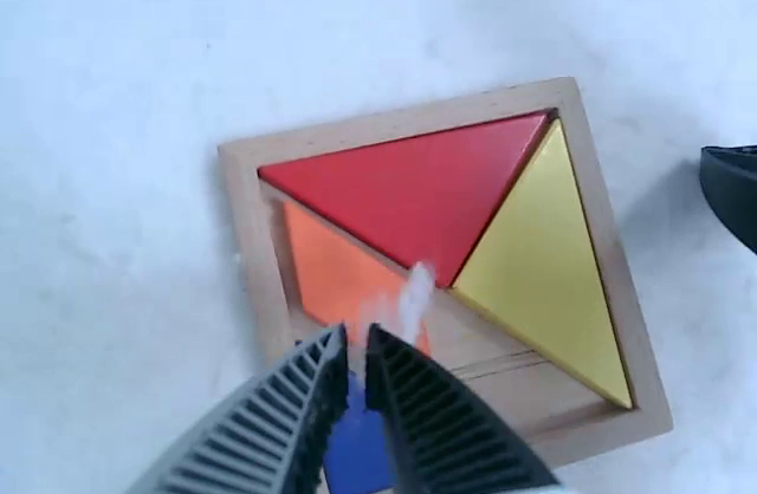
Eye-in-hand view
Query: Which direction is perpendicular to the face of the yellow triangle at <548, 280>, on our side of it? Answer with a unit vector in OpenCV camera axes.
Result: x=0.14, y=-0.11, z=-0.98
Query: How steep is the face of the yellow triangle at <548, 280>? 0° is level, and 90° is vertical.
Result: 2 deg
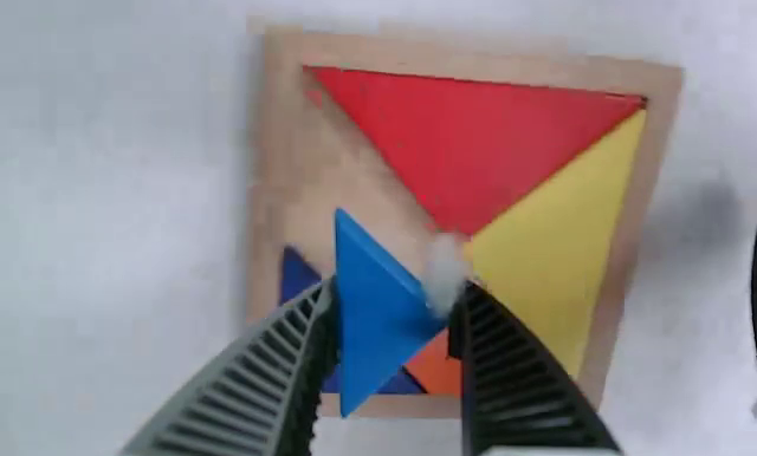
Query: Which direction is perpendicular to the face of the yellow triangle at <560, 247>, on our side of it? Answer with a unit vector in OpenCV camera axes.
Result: x=0.08, y=0.30, z=-0.95
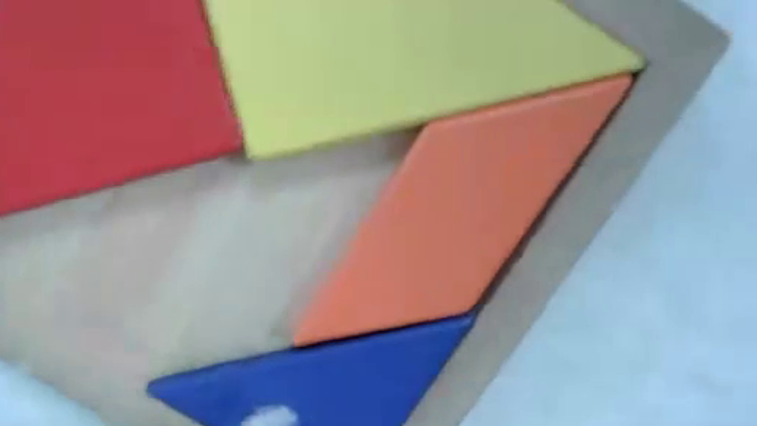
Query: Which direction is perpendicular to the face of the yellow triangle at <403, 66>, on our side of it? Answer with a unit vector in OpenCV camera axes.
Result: x=0.04, y=0.04, z=-1.00
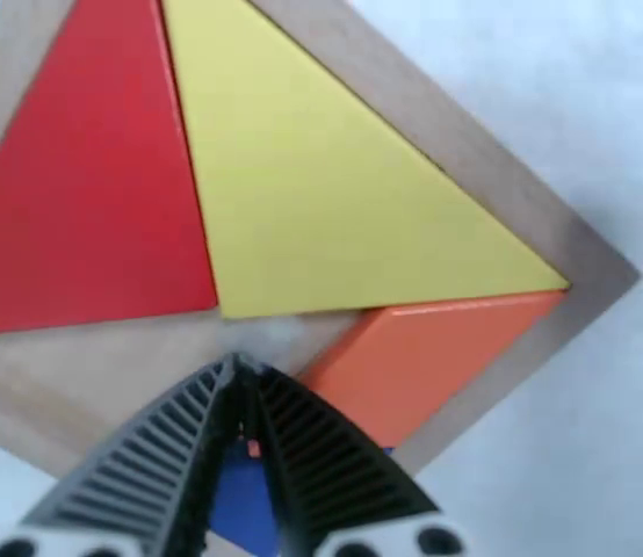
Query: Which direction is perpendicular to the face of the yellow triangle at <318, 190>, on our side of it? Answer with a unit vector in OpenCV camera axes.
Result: x=0.08, y=0.39, z=-0.92
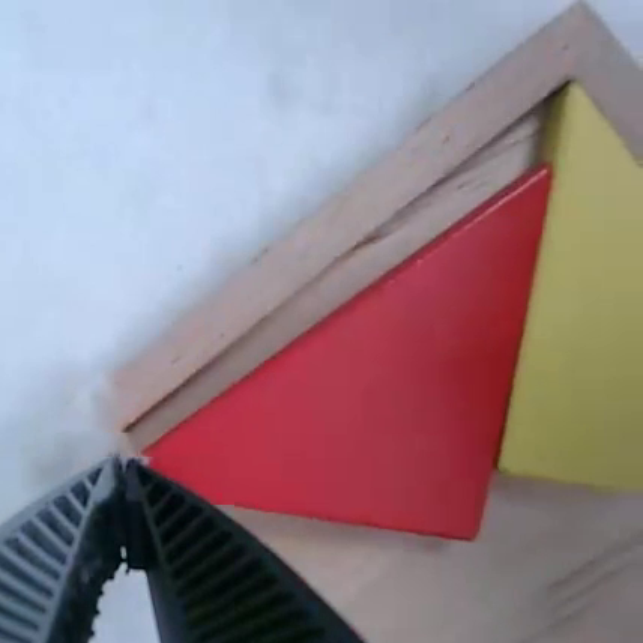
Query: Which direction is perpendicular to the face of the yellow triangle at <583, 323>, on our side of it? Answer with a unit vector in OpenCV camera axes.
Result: x=0.14, y=0.04, z=-0.99
